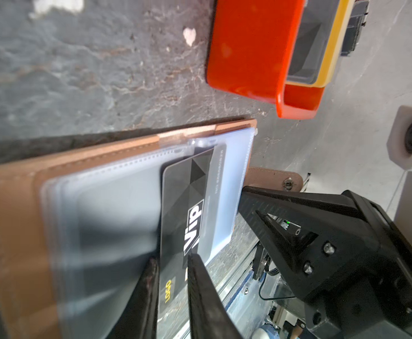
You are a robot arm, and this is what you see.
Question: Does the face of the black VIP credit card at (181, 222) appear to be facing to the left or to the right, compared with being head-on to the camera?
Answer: Right

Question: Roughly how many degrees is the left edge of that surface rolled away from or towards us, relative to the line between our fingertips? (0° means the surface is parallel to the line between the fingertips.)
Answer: Towards by 46 deg

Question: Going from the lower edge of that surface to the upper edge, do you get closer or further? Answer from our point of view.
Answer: Closer

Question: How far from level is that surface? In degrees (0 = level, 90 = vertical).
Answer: 1 deg

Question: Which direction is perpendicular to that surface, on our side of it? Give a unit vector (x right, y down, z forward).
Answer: (0.83, 0.28, -0.49)

